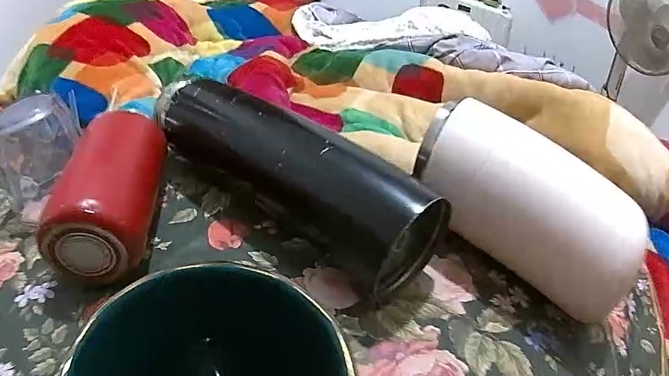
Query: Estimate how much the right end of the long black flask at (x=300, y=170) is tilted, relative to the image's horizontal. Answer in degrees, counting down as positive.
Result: 33
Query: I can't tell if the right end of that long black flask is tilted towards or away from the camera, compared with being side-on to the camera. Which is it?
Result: Towards
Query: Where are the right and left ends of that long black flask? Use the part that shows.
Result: (x=425, y=264) and (x=164, y=92)
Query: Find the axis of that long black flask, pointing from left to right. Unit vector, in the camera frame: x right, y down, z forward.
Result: x=0.71, y=0.49, z=-0.51
